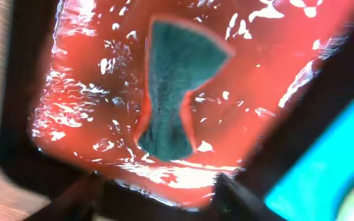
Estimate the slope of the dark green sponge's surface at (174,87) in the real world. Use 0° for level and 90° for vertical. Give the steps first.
Normal (right, down, forward): [0.08, 0.31, -0.95]
Up: [-0.01, 0.39, -0.92]
Result: 7 deg

